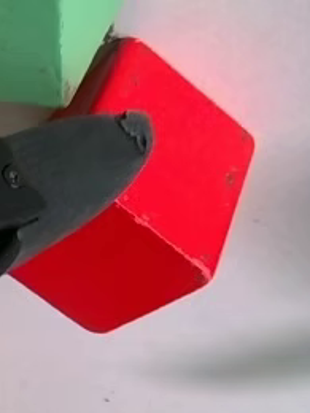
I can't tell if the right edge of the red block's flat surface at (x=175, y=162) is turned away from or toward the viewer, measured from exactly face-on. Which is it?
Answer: away
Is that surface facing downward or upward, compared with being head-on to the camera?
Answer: up
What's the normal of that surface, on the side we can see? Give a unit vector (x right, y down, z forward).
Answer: [0.65, -0.42, -0.63]
